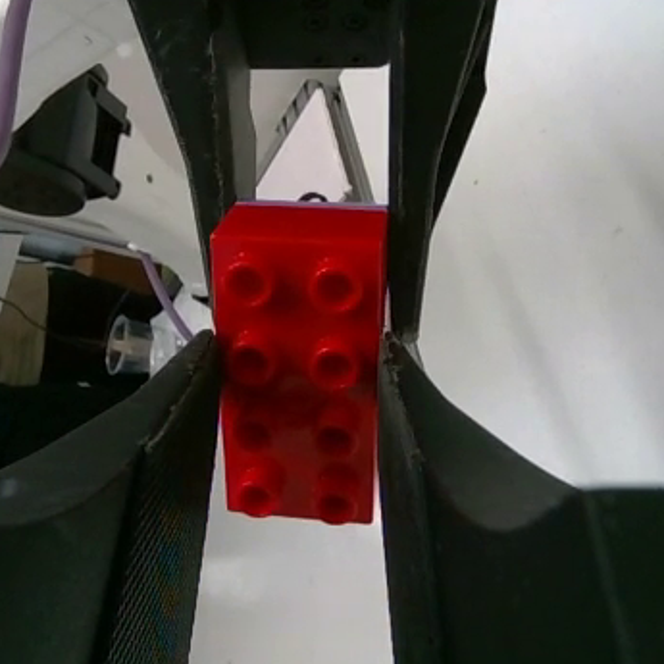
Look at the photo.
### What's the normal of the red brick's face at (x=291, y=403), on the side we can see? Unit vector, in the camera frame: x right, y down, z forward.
[-0.08, 0.45, -0.89]

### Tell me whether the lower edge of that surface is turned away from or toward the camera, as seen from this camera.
Away.

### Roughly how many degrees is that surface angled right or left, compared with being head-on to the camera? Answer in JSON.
{"direction": "left", "degrees": 8}

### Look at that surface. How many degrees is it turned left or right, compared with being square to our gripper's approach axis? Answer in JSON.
{"direction": "left", "degrees": 5}

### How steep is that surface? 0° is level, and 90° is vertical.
66 degrees.

